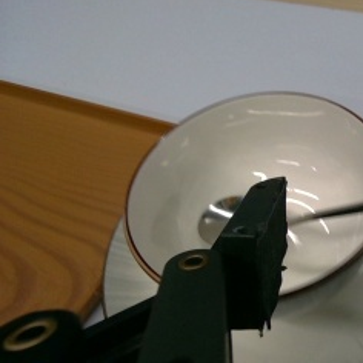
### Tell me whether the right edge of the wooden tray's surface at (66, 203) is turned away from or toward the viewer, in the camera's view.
toward

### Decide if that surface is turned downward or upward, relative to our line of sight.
up

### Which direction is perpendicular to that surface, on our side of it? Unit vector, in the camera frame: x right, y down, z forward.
(-0.34, -0.60, -0.72)

